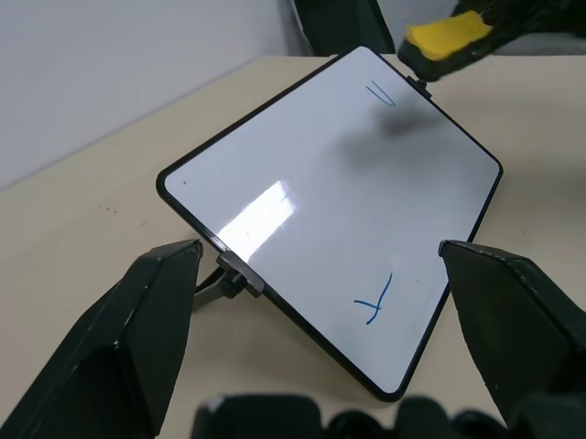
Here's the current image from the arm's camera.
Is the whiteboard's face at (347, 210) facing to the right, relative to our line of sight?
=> yep
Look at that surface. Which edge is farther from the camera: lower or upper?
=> upper
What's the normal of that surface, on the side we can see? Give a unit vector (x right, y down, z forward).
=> x=0.36, y=-0.41, z=-0.84
